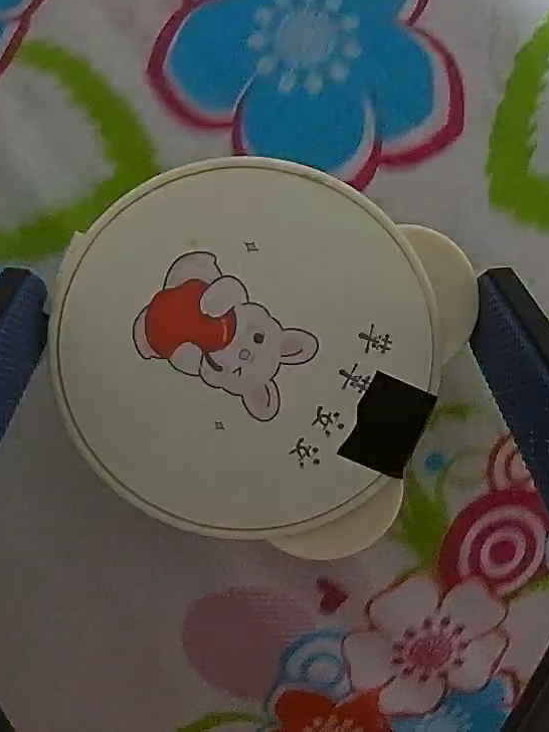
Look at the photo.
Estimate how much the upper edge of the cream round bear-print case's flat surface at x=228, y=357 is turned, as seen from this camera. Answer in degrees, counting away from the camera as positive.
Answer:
-4
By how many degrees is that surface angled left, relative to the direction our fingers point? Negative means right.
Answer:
3
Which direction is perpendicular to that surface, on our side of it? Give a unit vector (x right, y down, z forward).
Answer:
x=-0.01, y=0.08, z=-1.00
